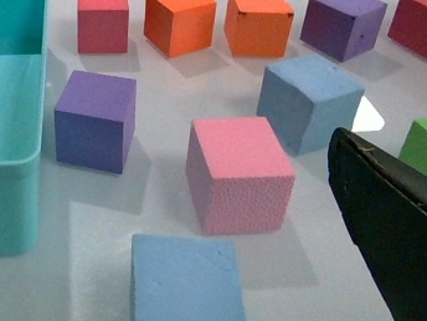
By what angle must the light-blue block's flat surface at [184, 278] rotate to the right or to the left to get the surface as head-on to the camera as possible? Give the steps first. Normal (right, down, forward): (0.13, -0.72, -0.68)
Result: Turn it 8 deg left.
